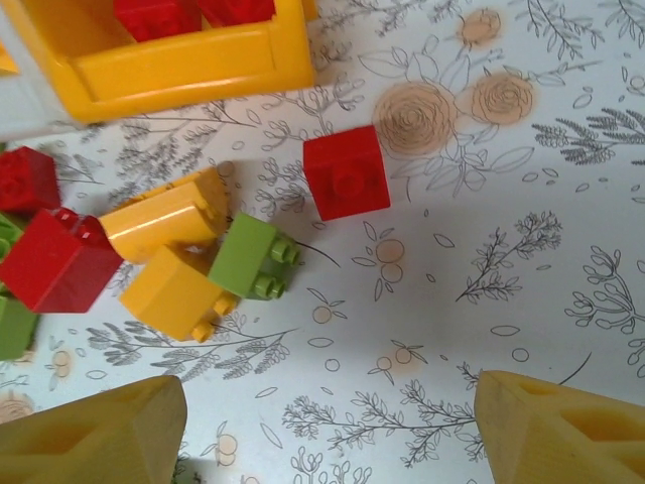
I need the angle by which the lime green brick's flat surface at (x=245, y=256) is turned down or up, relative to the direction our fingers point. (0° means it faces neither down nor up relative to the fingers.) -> Up by 35°.
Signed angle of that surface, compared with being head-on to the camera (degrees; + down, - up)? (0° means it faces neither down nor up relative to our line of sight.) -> -9
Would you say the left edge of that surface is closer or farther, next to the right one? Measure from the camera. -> Farther.
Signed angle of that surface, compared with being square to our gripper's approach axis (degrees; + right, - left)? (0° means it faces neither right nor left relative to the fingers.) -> -12
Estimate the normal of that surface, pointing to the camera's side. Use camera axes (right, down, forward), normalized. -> [-0.18, -0.17, -0.97]
